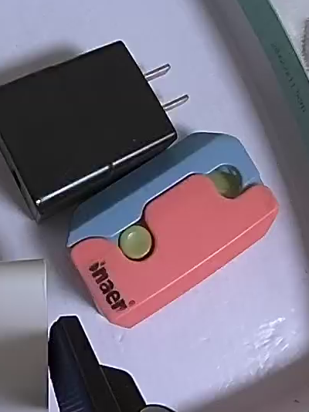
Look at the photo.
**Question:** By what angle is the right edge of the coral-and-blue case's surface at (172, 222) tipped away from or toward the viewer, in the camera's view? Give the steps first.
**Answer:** Normal (right, down, forward): [0.22, -0.15, -0.96]
Result: 15° away

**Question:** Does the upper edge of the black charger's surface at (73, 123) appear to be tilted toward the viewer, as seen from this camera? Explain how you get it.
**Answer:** Normal (right, down, forward): [0.28, -0.18, -0.94]
Result: no

